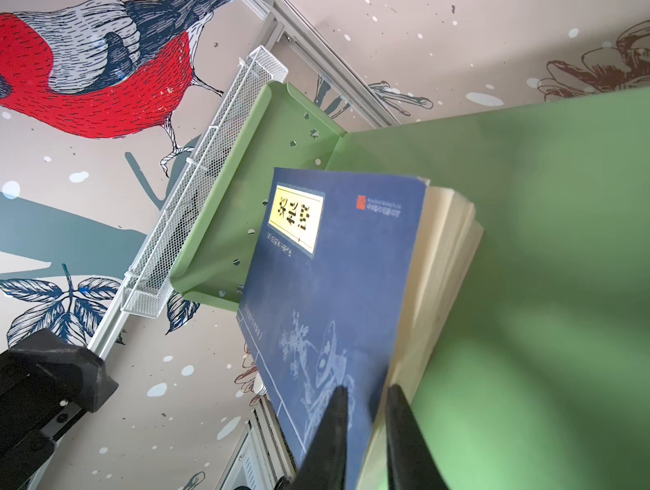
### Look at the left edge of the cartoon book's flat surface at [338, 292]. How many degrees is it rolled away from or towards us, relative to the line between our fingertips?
away by 53 degrees

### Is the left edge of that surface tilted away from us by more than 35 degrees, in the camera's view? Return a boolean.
true

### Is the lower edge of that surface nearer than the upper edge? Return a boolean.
true

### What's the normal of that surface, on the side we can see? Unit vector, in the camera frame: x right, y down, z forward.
(-0.87, -0.18, -0.46)

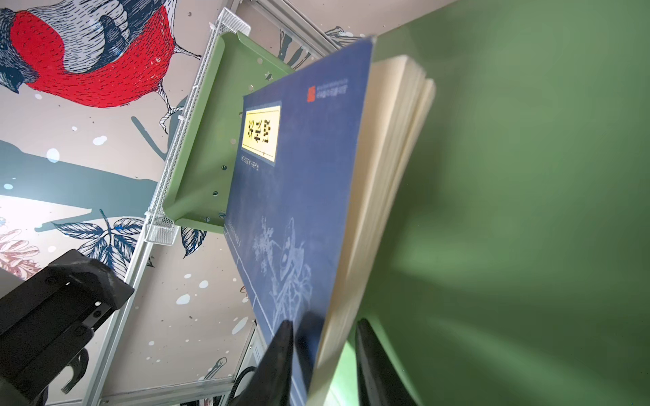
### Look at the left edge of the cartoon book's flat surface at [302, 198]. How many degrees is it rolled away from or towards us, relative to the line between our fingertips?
away by 59 degrees

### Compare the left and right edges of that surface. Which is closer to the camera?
right

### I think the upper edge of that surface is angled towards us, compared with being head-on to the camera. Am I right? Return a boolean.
false

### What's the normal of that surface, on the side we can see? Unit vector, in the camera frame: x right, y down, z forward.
(-0.85, -0.09, -0.52)

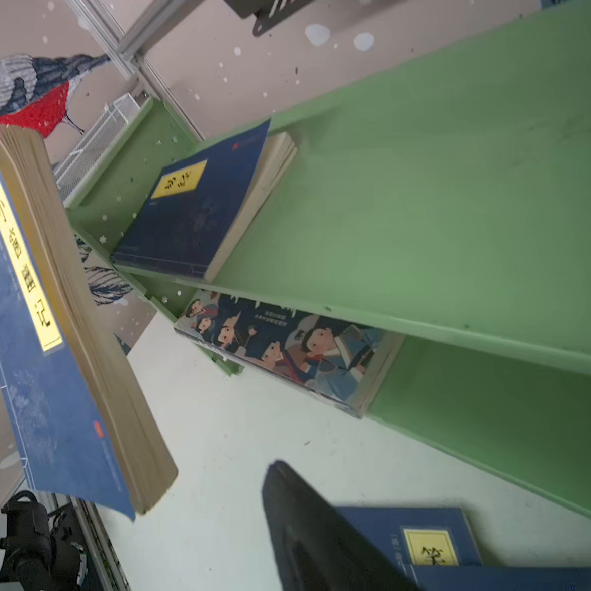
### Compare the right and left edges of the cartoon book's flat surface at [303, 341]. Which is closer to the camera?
right

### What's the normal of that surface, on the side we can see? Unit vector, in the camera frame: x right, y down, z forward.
(-0.43, -0.58, -0.69)

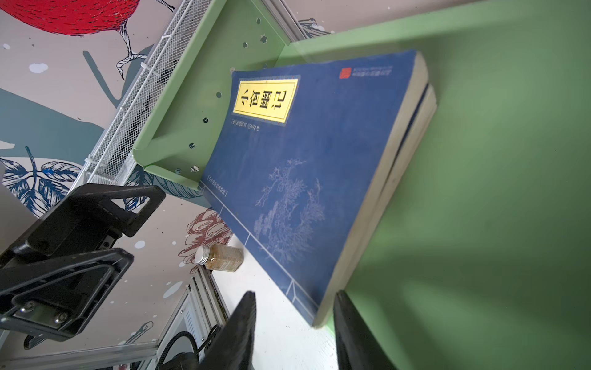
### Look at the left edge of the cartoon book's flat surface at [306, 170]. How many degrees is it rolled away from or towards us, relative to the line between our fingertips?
away by 44 degrees

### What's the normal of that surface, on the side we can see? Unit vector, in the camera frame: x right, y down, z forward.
(-0.69, -0.22, -0.69)

